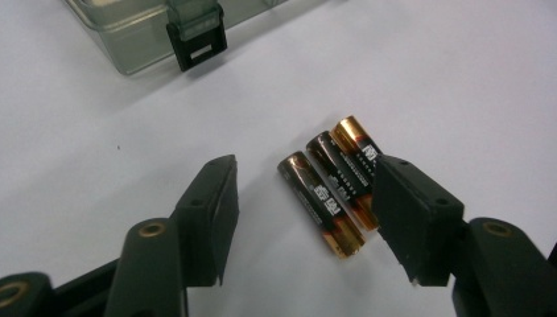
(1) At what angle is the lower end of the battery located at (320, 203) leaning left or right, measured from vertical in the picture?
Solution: 34° right
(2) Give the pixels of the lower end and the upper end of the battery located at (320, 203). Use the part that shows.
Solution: (354, 253) and (288, 156)
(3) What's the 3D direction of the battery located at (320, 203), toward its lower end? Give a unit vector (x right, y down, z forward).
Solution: x=0.55, y=0.82, z=-0.18
